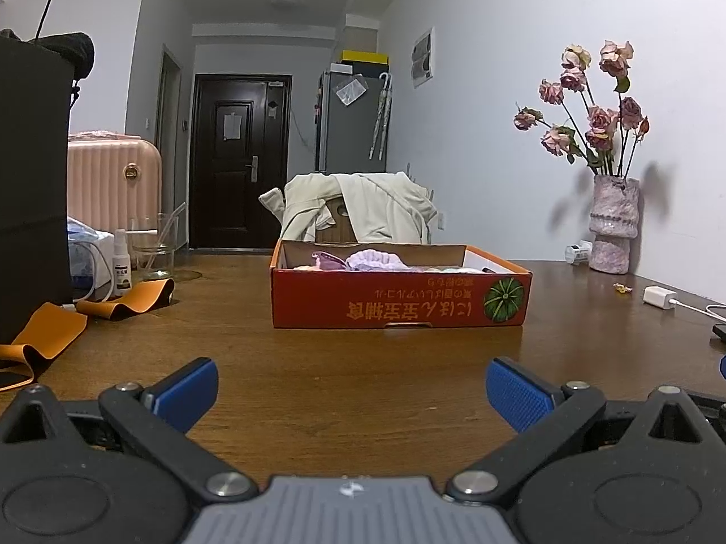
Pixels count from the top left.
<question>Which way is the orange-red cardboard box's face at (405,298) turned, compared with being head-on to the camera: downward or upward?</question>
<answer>downward</answer>
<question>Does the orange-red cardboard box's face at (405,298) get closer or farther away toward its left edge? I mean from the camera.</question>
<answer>closer</answer>
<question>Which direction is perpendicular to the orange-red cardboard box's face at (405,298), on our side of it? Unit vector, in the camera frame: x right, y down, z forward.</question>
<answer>x=0.15, y=0.26, z=-0.95</answer>
